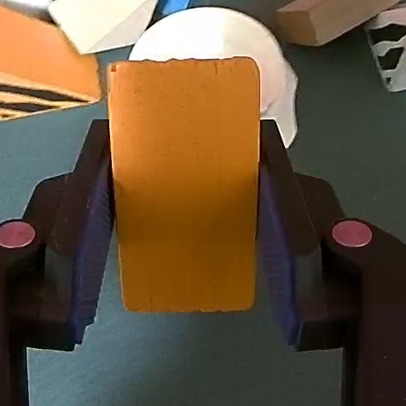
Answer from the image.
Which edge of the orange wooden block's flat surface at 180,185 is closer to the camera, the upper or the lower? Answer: The upper edge.
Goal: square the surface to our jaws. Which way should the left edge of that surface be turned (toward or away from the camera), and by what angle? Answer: Turn it 1° toward the camera.
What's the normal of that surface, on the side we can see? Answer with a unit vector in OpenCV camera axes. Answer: (0.02, 0.46, -0.89)
